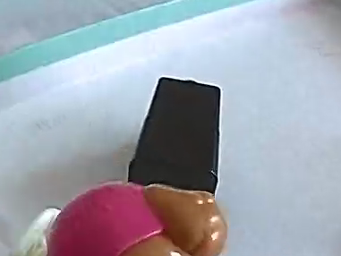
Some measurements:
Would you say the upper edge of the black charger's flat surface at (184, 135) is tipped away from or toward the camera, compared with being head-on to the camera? Away from the camera.
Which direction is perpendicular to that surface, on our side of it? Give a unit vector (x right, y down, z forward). [0.10, -0.74, -0.67]
